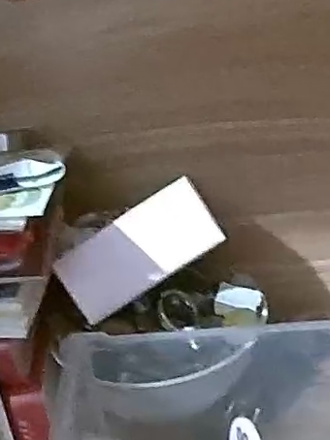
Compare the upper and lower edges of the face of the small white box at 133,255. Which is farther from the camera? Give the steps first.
Normal (right, down, forward): [-0.04, 0.11, -0.99]
Result: Lower.
